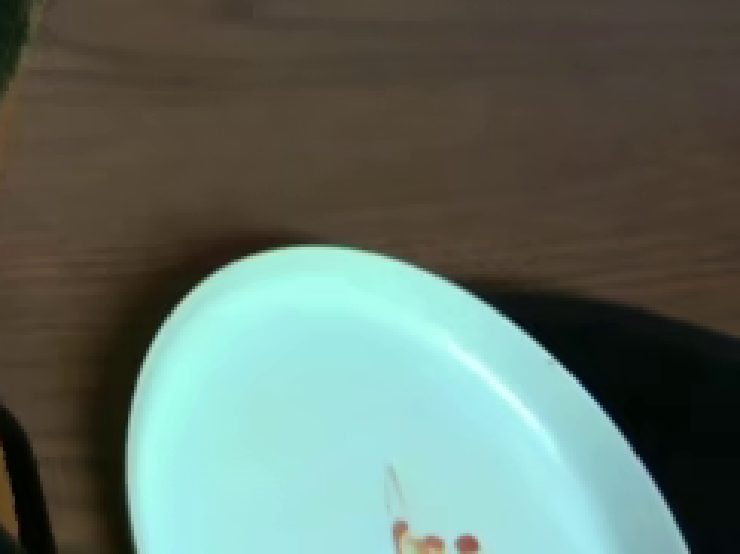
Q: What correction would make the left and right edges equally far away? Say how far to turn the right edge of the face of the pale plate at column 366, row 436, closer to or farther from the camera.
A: turn it 32 degrees closer to the camera
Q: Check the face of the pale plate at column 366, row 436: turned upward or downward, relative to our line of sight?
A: up
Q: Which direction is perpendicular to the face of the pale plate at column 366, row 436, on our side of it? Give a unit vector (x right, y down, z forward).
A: x=0.52, y=-0.33, z=-0.79
